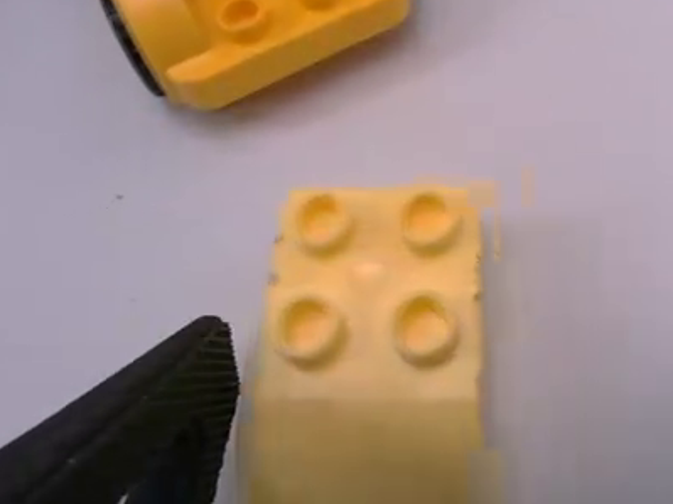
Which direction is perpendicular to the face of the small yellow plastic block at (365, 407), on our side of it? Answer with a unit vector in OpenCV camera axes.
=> (-0.18, -0.27, -0.95)
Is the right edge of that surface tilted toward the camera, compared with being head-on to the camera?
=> yes
